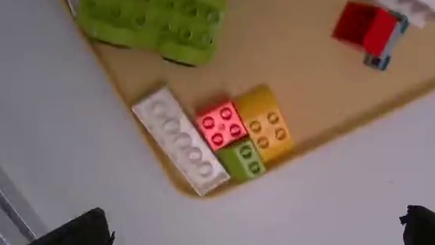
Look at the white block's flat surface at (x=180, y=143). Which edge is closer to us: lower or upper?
upper
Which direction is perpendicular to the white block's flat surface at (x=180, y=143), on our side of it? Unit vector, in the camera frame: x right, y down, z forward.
(0.01, 0.33, -0.94)
